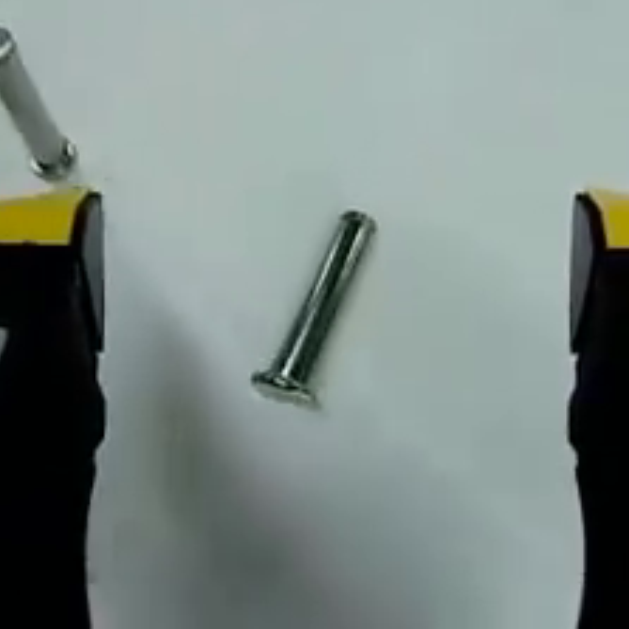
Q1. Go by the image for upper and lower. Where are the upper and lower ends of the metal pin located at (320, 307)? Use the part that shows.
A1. (362, 212) and (276, 400)

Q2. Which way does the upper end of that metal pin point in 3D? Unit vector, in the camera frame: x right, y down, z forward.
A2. (0.38, -0.88, 0.28)

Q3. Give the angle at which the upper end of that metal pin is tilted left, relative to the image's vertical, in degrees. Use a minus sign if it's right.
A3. -25

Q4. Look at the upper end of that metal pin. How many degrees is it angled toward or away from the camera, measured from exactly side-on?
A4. 18 degrees away from the camera

